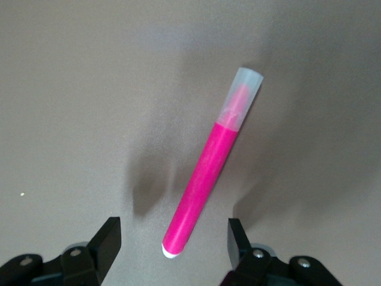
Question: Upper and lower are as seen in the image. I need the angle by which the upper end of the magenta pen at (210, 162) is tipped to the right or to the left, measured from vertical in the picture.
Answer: To the right by 24 deg

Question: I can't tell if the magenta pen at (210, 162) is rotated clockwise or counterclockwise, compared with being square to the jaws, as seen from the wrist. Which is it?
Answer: Clockwise

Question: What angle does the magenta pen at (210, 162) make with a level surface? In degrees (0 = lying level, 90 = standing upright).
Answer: 2 deg

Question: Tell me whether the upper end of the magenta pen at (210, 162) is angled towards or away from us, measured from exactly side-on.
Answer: Towards us

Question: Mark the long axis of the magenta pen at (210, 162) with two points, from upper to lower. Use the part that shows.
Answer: (252, 70) and (167, 257)

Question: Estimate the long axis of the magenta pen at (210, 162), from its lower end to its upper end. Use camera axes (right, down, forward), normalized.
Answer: [0.39, -0.91, -0.17]

